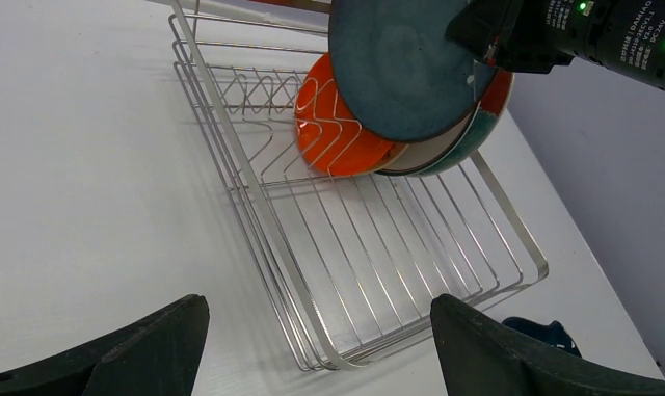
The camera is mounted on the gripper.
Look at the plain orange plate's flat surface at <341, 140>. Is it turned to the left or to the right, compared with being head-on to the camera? Left.
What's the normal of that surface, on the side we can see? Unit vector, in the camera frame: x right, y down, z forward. [-0.53, 0.06, -0.84]
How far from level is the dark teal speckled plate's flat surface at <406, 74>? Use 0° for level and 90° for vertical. 78 degrees.
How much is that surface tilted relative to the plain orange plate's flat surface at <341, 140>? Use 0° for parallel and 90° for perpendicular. 7 degrees.
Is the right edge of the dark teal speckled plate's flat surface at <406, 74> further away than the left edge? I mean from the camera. No.
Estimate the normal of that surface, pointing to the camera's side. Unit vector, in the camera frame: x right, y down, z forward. [-0.61, 0.14, -0.78]
